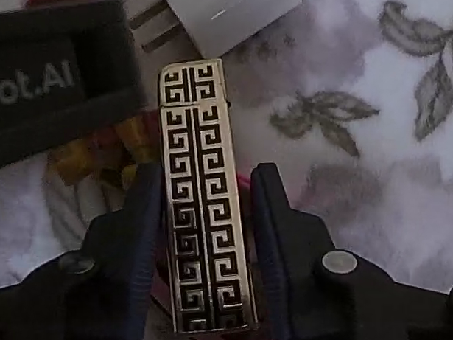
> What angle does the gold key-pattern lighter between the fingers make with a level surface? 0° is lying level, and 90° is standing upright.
12 degrees
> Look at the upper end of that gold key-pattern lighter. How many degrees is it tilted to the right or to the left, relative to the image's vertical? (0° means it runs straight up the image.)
to the left by 5 degrees
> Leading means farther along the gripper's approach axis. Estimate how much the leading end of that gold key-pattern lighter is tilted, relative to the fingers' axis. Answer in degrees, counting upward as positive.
36
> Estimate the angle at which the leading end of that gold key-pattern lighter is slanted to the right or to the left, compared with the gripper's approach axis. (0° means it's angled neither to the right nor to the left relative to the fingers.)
to the left by 6 degrees
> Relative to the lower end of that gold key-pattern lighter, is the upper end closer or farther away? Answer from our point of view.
farther away
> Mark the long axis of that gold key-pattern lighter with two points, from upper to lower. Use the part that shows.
column 190, row 60 and column 216, row 335
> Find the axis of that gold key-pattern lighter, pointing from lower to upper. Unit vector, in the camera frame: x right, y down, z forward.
[-0.11, -0.90, 0.42]
